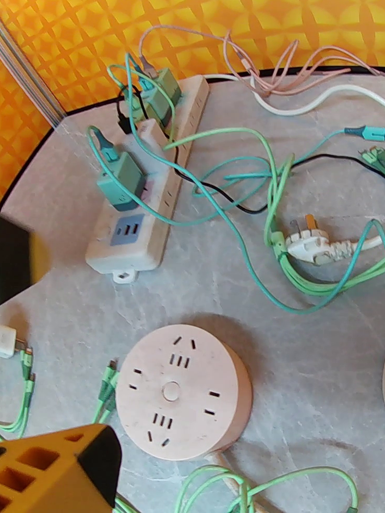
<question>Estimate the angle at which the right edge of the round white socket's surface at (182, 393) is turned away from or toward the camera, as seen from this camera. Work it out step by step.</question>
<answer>Normal (right, down, forward): x=-0.41, y=-0.50, z=-0.76
Result: 27 deg toward</answer>
